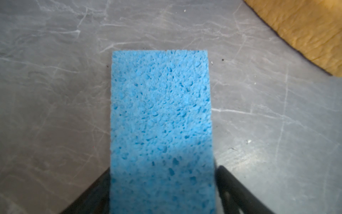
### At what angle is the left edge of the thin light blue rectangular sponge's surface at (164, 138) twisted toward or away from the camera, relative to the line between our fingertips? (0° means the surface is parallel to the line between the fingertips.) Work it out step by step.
Normal (right, down, forward): [0.05, -0.11, -0.99]
Line between the fingertips: [1.00, 0.00, 0.05]
Result: 0 degrees

